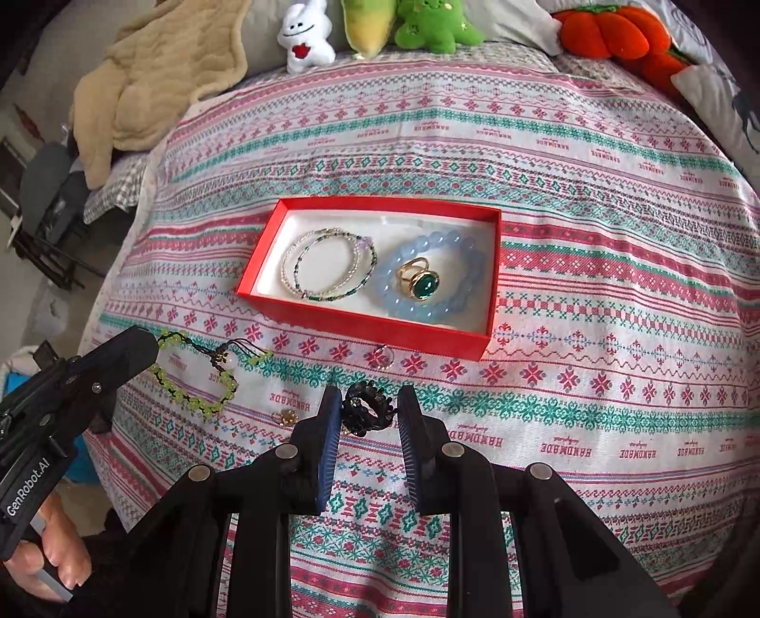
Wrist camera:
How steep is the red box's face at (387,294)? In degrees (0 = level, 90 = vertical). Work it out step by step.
Normal (right, down, forward): x=-0.26, y=-0.36, z=-0.90
Up: x=-0.20, y=-0.35, z=-0.91
Result: 3 degrees
